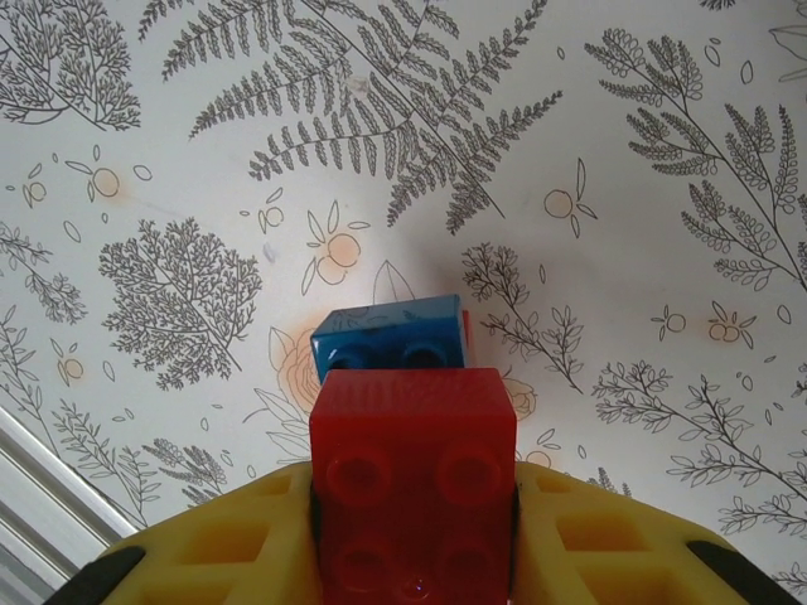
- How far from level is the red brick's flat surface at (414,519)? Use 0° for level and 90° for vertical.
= 10°
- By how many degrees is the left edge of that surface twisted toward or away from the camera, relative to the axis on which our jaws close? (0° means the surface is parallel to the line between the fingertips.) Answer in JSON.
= {"direction": "away", "degrees": 2}
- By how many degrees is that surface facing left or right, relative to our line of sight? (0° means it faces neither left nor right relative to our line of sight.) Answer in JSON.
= {"direction": "left", "degrees": 1}
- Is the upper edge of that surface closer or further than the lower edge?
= Closer
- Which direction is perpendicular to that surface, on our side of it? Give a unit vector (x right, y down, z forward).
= [-0.04, 0.14, -0.99]
